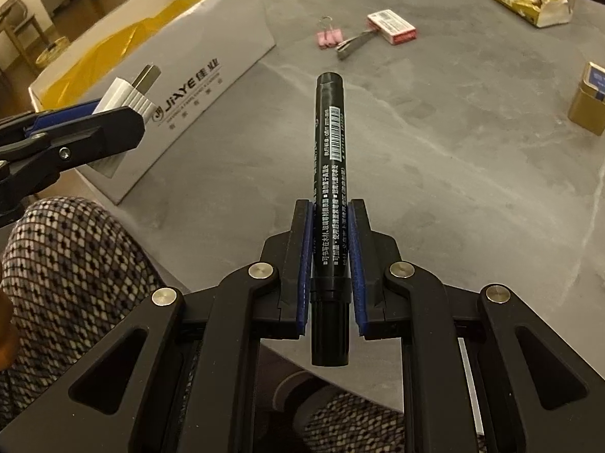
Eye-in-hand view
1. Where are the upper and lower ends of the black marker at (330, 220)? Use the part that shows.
(330, 72) and (329, 366)
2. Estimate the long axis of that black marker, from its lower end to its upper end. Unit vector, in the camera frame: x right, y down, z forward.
[0.04, -0.95, 0.31]
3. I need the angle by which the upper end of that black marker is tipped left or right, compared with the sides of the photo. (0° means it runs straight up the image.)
0°
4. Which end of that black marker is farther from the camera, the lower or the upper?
the upper end
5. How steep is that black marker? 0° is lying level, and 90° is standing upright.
6°
